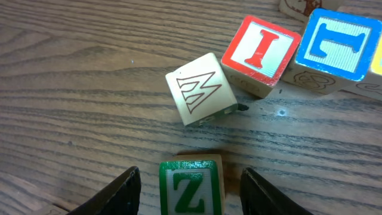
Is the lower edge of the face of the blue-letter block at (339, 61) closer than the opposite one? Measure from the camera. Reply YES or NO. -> YES
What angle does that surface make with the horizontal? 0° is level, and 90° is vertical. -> 1°.
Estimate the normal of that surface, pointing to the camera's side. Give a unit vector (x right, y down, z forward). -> x=-0.19, y=-0.14, z=-0.97
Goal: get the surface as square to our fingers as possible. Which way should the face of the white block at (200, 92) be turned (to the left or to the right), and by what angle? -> Turn it right by 15°.
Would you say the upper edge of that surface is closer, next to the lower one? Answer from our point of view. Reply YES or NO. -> NO
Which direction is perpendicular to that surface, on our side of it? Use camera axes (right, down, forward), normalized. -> x=-0.22, y=-0.12, z=-0.97
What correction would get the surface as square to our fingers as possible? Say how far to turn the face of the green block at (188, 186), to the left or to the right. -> Turn it right by 13°.
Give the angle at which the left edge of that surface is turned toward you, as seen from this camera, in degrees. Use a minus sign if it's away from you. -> -12
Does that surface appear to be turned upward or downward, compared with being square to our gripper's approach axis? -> Up.
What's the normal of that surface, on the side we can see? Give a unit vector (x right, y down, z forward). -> x=-0.19, y=-0.12, z=-0.97
